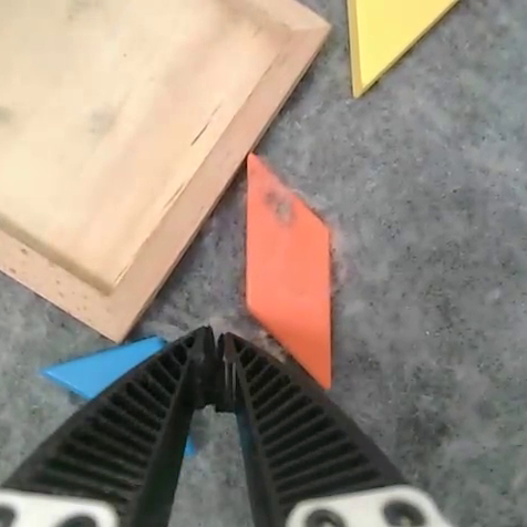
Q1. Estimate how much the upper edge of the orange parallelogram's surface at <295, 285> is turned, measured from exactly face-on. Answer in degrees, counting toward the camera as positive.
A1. -1

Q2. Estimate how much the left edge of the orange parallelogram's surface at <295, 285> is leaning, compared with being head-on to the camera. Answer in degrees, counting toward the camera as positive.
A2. 6

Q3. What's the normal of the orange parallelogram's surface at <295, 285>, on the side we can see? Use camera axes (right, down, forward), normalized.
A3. [0.04, -0.06, -1.00]

